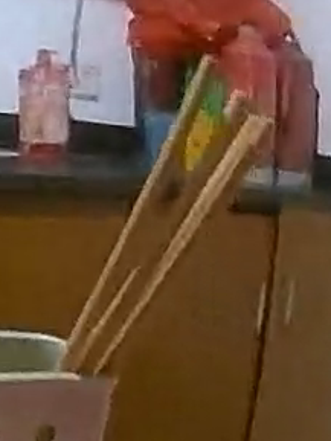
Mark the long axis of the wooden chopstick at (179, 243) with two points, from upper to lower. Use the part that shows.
(264, 111) and (87, 372)

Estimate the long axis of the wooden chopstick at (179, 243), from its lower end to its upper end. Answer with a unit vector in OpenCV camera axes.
(0.58, -0.80, -0.15)

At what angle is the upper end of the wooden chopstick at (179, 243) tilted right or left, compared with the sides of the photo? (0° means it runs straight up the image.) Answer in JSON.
{"direction": "right", "degrees": 34}

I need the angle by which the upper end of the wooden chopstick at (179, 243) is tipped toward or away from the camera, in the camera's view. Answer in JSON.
{"direction": "toward", "degrees": 9}

